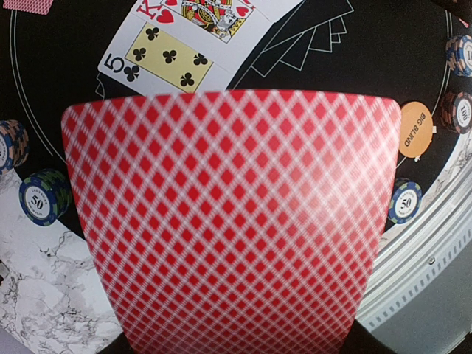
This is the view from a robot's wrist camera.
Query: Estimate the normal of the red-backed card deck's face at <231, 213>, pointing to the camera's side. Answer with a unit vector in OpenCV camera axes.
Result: (0.03, 0.27, -0.96)
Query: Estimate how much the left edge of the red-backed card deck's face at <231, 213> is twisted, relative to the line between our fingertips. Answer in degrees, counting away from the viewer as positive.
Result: -3
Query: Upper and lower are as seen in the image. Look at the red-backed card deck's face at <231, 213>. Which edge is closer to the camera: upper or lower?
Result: the upper edge
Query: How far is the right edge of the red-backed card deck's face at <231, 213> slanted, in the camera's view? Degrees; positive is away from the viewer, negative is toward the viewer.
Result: 1
